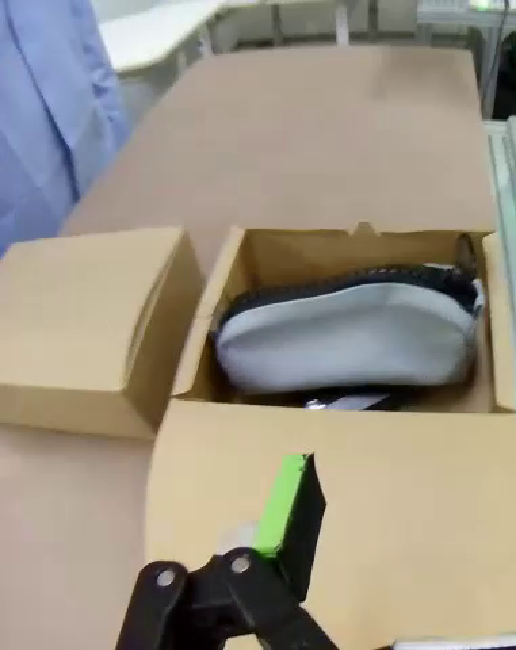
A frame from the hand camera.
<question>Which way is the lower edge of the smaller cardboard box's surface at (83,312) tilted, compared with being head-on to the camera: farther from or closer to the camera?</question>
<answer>closer</answer>
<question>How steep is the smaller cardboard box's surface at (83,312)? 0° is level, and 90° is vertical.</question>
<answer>1 degree</answer>
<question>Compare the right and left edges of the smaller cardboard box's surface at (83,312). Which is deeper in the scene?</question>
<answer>left</answer>
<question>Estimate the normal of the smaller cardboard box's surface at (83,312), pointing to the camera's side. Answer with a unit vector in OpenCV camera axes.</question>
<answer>(-0.22, -0.60, -0.77)</answer>
